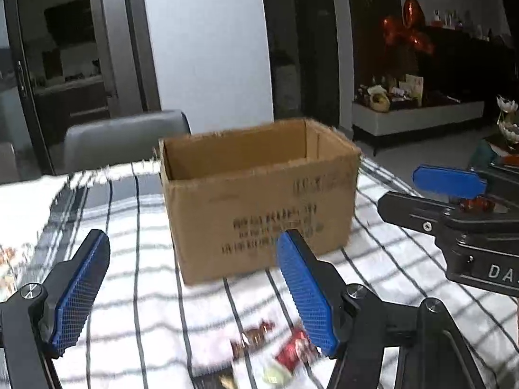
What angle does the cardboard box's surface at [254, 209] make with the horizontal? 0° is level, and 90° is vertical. 89 deg
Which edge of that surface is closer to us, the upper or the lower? Upper
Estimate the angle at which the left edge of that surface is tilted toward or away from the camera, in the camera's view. 20 deg toward
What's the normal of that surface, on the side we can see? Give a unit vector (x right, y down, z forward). [0.30, 0.50, -0.81]
